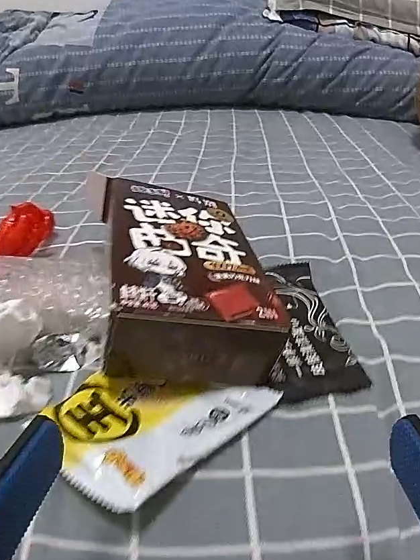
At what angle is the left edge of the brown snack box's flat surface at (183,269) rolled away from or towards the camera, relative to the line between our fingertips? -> towards by 19 deg
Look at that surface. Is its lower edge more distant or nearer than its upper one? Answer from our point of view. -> nearer
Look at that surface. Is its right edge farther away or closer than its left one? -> farther away
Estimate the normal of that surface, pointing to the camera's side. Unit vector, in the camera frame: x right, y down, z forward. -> (0.31, -0.80, -0.51)
